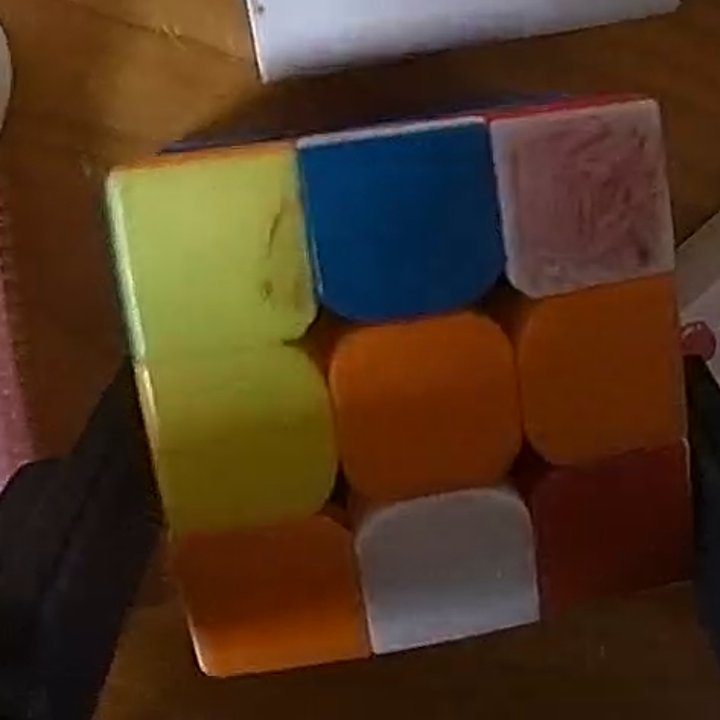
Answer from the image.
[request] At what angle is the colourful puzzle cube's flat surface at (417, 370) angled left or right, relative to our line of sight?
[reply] right by 8 degrees
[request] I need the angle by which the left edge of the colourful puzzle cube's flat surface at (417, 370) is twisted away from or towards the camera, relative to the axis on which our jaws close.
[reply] towards by 6 degrees
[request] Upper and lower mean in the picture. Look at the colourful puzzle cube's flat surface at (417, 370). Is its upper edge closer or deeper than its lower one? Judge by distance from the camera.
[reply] closer
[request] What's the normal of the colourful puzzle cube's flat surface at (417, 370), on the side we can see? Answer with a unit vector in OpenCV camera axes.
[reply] x=0.07, y=0.24, z=-0.97
